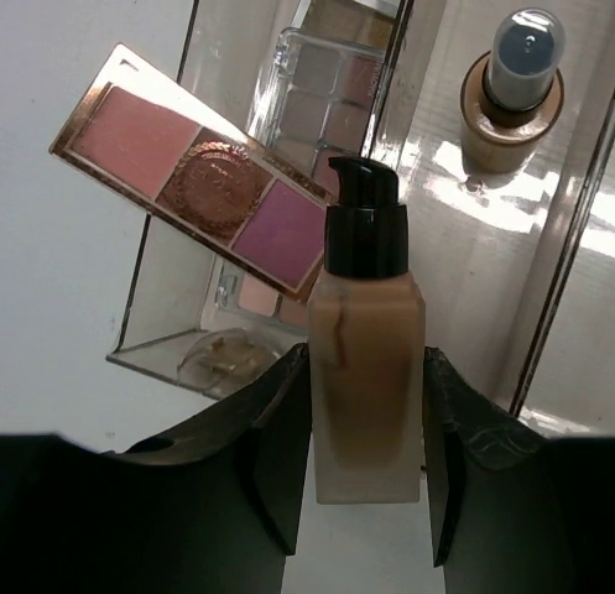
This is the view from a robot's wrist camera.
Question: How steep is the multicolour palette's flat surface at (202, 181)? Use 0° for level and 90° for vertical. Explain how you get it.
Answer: Normal (right, down, forward): [0.15, 0.20, -0.97]
Up: [-0.31, 0.08, -0.95]
Result: 28 deg

